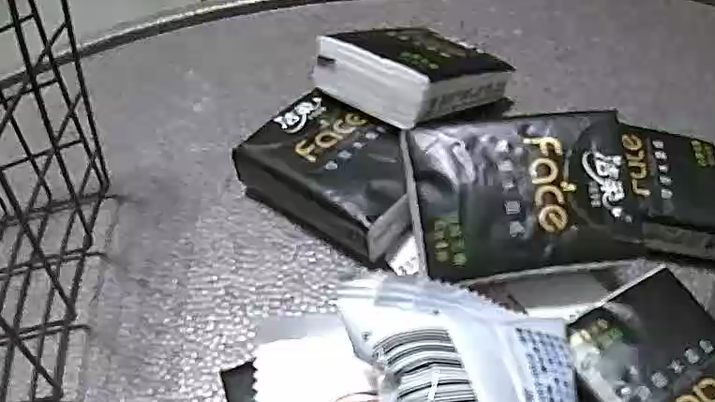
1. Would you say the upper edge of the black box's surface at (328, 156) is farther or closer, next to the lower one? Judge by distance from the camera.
farther
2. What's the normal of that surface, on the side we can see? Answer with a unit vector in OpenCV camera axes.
x=-0.07, y=-0.63, z=-0.77
